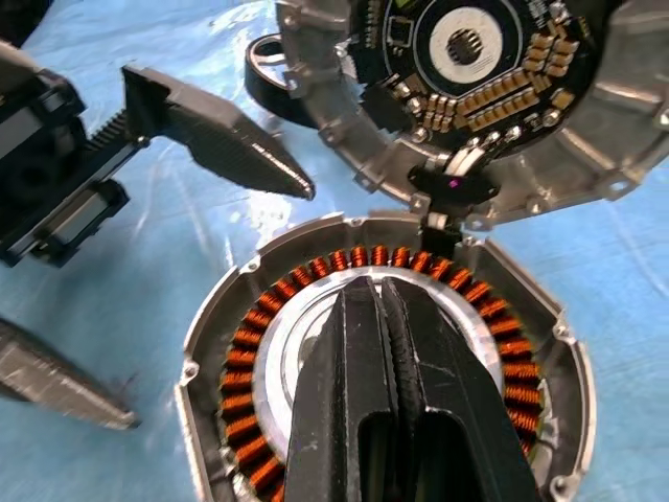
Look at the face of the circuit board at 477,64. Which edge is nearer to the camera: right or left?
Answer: Right
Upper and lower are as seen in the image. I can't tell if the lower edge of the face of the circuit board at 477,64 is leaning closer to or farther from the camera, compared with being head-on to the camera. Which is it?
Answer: Farther
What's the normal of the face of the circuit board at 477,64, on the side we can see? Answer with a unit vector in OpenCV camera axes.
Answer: x=-0.45, y=0.63, z=-0.63
